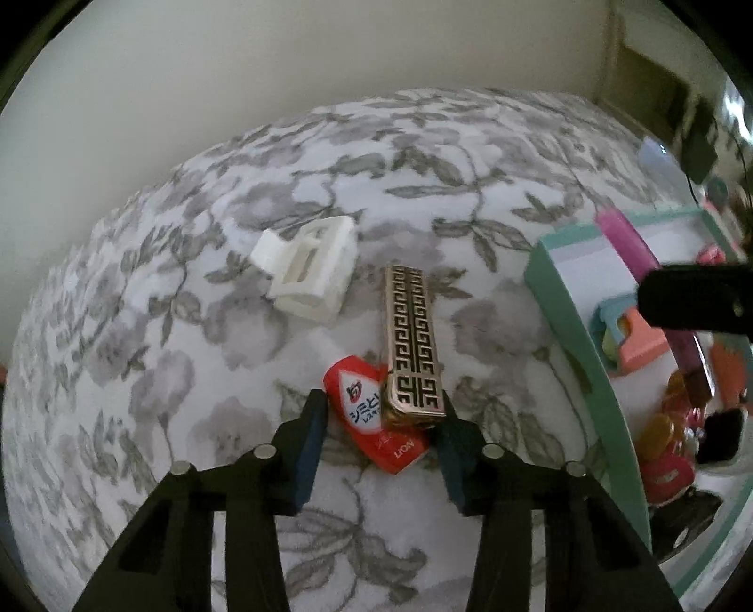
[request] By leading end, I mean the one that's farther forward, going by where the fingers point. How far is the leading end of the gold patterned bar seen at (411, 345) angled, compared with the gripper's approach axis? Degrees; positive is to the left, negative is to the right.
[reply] 0
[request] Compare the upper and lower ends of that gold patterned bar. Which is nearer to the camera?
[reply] Lower
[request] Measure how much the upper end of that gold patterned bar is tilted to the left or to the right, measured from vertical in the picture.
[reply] 5° left
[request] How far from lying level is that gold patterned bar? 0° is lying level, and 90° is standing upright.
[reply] 12°
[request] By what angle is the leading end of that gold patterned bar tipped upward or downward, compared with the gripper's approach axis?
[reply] 36° up
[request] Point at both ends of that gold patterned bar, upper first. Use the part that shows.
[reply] (402, 263) and (418, 426)
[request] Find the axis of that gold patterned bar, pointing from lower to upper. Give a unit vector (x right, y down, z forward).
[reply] (-0.01, -0.74, 0.67)
